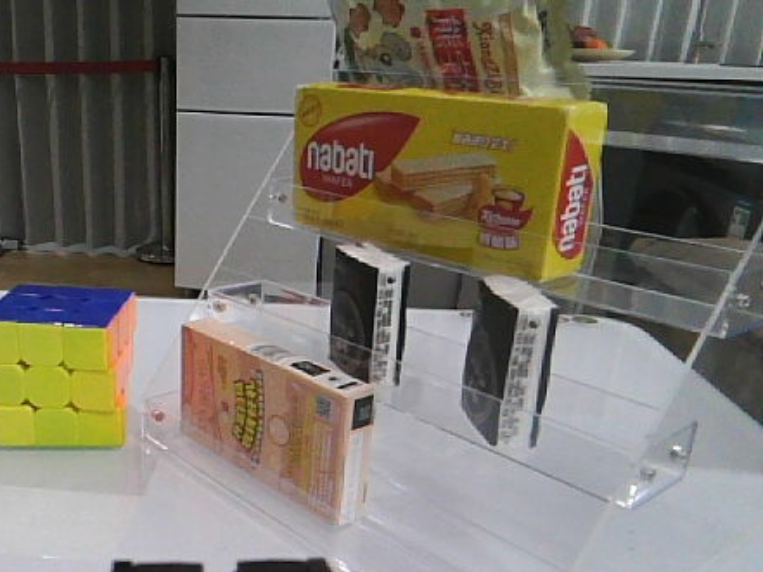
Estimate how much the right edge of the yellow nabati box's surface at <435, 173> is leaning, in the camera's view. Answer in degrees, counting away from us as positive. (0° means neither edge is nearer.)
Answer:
-38
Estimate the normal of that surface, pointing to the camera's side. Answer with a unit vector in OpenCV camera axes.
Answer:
(-0.66, 0.18, -0.73)
